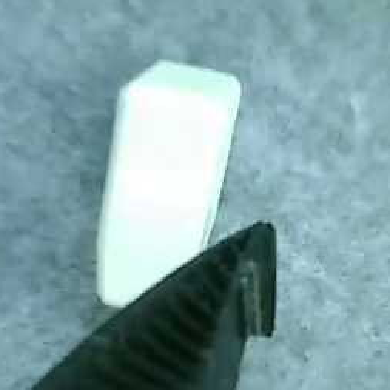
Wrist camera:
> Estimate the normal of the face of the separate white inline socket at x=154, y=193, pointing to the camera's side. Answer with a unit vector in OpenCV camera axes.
[-0.08, 0.26, -0.96]
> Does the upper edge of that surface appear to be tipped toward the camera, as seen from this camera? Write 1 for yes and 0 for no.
1
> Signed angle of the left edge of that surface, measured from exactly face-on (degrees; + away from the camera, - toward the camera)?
8
